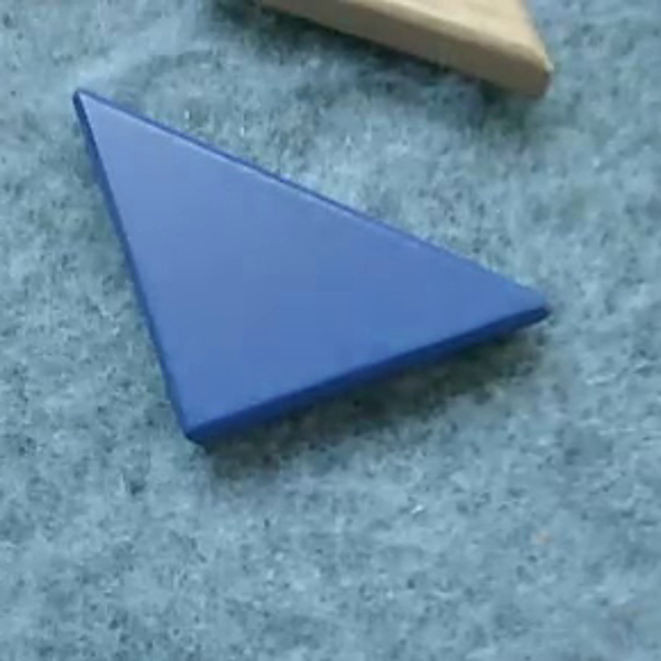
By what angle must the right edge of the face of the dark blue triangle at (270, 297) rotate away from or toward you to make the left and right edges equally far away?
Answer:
Turn it 6° away from me.
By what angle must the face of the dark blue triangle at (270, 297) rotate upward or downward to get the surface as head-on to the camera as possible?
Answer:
Turn it 16° downward.
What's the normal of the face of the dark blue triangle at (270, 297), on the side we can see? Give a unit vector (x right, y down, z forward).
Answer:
[-0.04, -0.25, -0.97]
